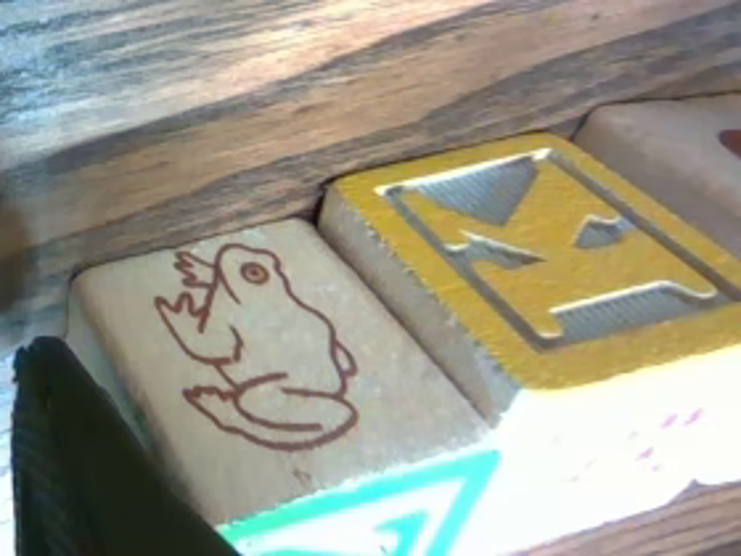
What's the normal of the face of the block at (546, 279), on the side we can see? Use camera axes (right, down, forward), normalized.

(0.24, -0.68, -0.69)

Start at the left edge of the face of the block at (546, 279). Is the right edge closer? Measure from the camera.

no

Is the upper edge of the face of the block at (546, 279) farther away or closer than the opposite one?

farther away

